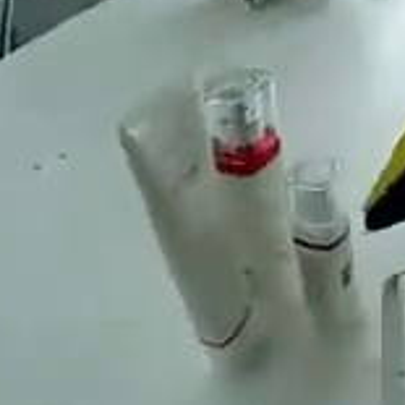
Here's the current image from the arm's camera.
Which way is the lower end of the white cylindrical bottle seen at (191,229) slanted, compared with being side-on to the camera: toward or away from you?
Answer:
away
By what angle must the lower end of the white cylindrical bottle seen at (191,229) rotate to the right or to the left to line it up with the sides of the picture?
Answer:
turn it 18 deg left
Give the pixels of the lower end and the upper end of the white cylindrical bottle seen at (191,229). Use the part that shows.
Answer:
(241,362) and (152,94)
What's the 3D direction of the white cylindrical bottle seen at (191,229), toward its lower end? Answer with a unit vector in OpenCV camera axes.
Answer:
[0.25, 0.81, 0.53]
